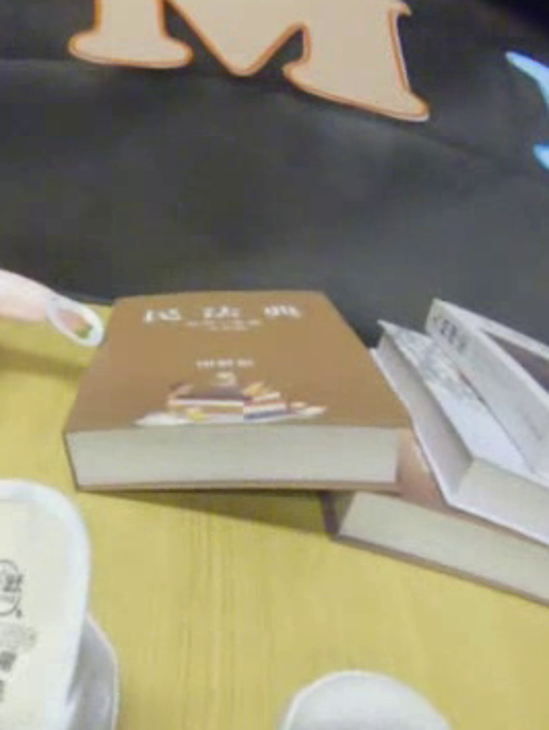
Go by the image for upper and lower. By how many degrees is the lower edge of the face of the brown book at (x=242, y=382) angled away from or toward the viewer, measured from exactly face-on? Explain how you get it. Normal (right, down, forward): [-0.02, -0.92, -0.38]
Result: 66 degrees toward the viewer.
